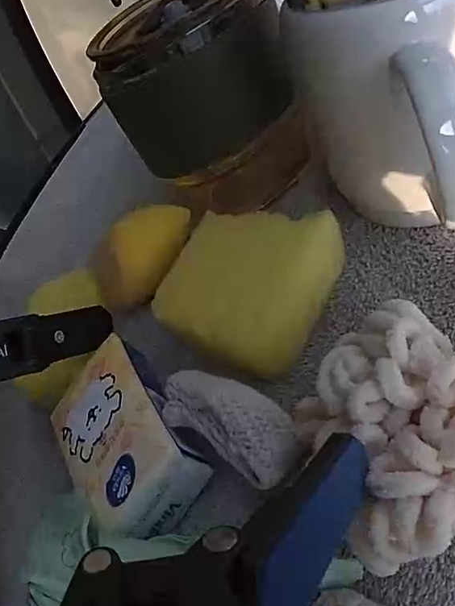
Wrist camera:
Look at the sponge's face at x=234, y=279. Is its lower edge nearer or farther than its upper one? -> nearer
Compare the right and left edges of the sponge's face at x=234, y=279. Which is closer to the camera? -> the right edge
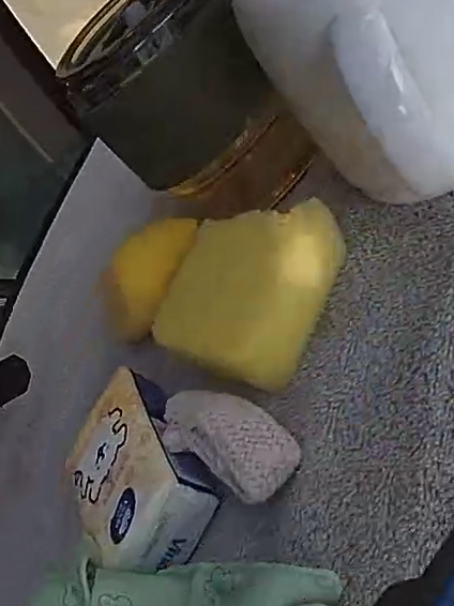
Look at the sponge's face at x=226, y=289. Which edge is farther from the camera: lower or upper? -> the upper edge
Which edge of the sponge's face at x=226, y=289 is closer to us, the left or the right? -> the right edge
